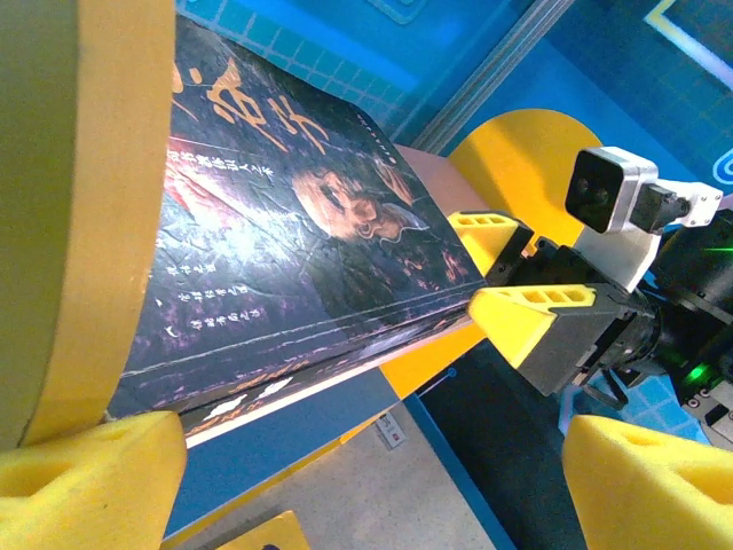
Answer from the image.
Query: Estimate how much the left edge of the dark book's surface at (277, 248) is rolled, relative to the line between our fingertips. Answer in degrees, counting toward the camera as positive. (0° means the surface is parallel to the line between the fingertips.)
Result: 42
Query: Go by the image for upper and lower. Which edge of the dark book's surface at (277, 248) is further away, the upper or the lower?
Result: upper
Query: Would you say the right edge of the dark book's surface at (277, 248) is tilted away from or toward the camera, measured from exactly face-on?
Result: away
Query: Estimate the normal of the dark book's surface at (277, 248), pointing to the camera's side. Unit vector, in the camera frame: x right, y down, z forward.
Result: x=0.66, y=-0.54, z=-0.52
